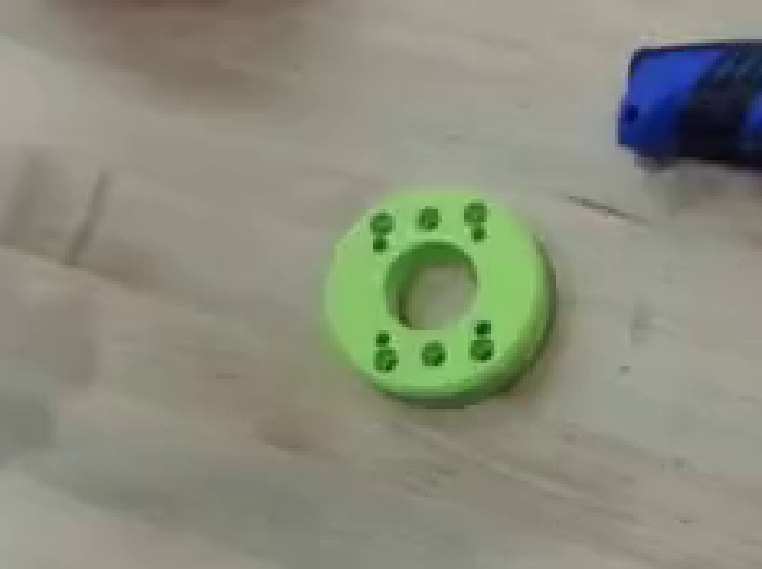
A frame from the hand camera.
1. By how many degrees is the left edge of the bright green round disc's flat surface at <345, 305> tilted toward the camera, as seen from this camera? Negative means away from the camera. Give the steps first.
Normal (right, down, forward): [-0.33, -0.39, -0.86]
Result: -23
